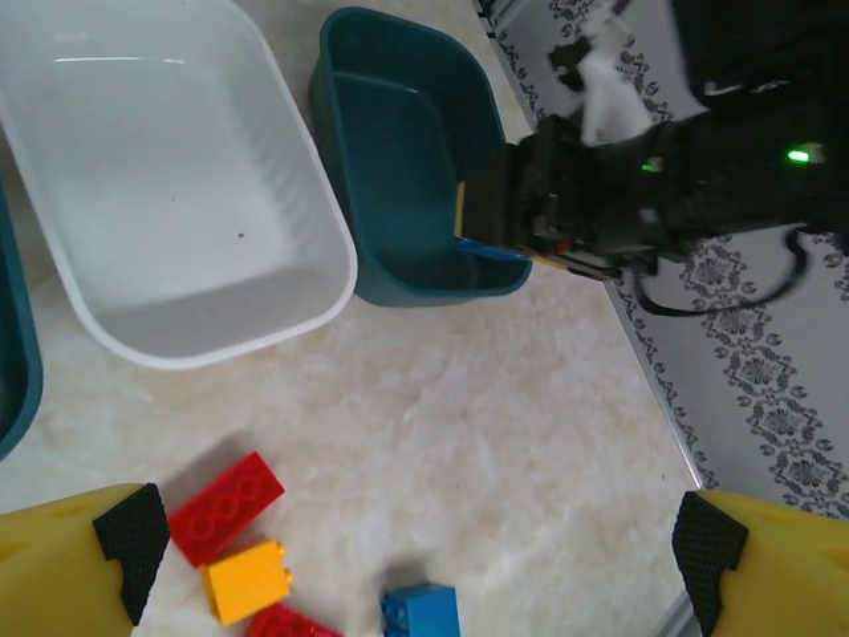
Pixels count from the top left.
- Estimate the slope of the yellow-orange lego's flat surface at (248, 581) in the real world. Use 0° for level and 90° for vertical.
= 1 degree
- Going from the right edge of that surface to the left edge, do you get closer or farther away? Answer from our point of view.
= Closer
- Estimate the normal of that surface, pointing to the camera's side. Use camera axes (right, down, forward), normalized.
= [0.53, -0.30, -0.79]
